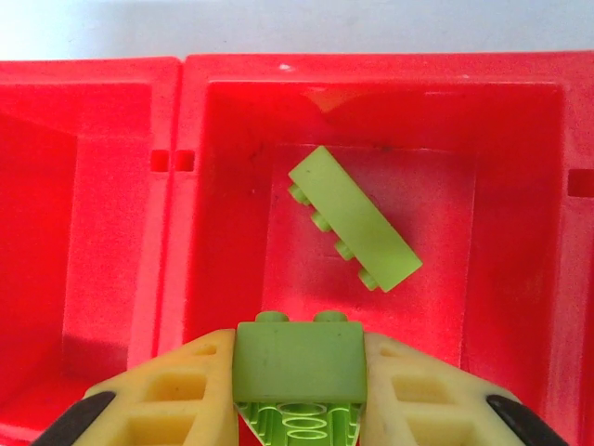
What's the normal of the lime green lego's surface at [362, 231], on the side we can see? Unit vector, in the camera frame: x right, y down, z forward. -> (-0.14, 0.04, -0.99)
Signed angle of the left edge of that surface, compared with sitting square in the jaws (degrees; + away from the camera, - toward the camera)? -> 8
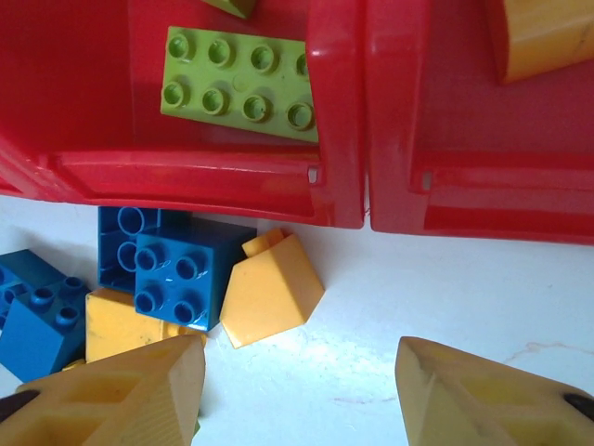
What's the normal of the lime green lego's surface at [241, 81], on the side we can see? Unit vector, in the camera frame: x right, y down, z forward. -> (-0.25, 0.21, -0.95)
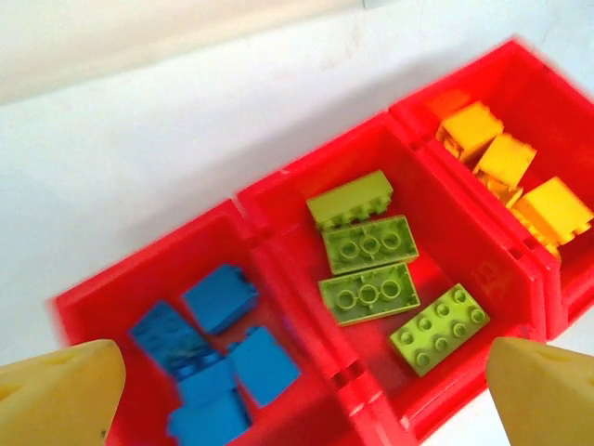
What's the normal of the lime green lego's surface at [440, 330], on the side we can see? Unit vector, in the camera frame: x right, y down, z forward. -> (-0.03, -0.40, -0.92)
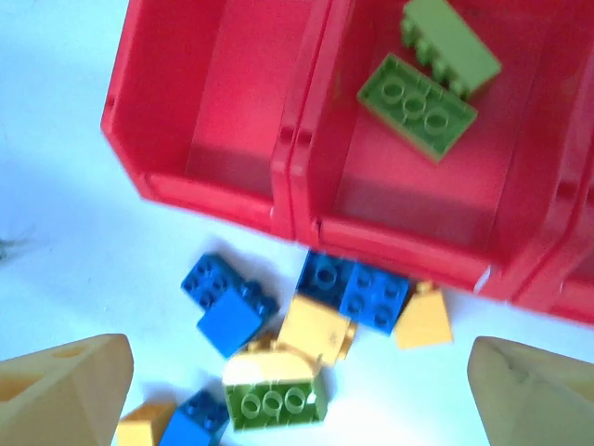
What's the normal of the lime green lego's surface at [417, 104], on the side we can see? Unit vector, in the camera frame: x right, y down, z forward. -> (-0.24, -0.02, -0.97)
